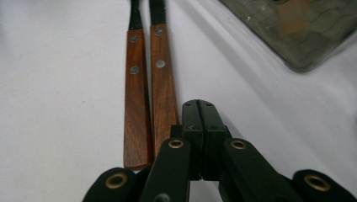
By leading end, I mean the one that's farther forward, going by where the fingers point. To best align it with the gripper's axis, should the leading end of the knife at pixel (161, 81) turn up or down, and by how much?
turn it down by 49 deg
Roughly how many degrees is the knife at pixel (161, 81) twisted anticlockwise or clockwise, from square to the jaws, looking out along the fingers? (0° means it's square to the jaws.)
anticlockwise by 6 deg
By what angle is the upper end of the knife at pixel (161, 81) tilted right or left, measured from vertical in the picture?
left by 3 deg
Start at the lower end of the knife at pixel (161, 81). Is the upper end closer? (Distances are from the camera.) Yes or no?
no
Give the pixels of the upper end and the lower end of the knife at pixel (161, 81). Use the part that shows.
(158, 0) and (165, 155)
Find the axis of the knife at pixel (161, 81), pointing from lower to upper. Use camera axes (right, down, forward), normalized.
x=-0.08, y=-0.91, z=0.40
